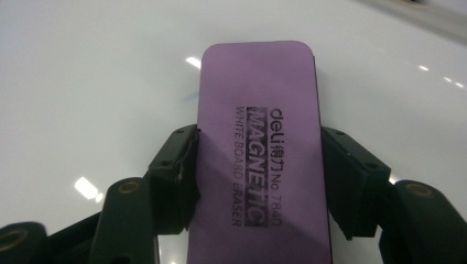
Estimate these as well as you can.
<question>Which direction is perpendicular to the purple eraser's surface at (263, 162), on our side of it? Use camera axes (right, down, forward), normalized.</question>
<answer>x=-0.10, y=-0.25, z=-0.96</answer>
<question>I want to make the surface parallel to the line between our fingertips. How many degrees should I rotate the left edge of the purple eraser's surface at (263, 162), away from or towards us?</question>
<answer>Turn it 6° towards us.</answer>
